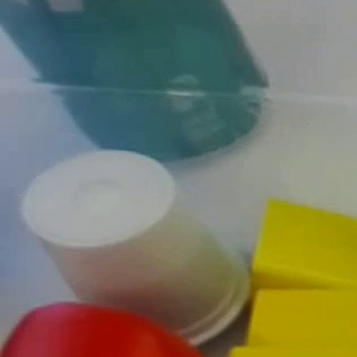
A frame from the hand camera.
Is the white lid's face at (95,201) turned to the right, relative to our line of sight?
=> no
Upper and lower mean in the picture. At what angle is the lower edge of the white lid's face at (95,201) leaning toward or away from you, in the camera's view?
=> 42° toward
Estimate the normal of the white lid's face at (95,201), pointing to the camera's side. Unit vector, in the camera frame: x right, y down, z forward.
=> (-0.31, -0.64, -0.70)
